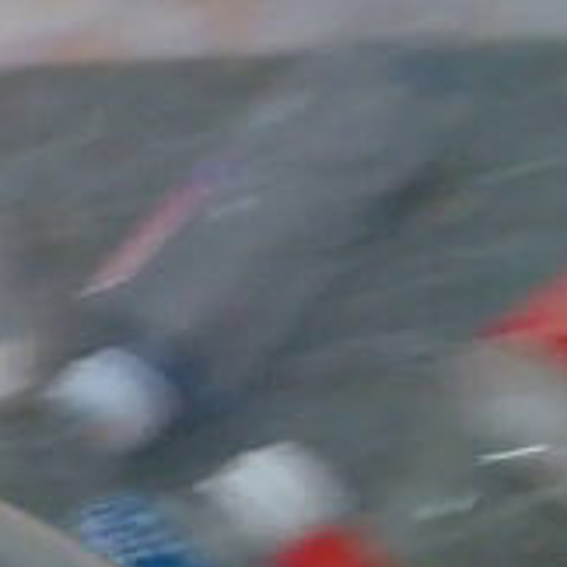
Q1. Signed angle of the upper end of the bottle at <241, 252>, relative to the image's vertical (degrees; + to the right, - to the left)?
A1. 39

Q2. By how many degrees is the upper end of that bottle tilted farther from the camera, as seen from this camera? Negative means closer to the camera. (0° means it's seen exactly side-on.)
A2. 32

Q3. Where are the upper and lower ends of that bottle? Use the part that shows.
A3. <407, 49> and <90, 437>

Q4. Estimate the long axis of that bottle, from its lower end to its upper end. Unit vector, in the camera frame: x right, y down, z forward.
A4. x=0.50, y=-0.69, z=0.52

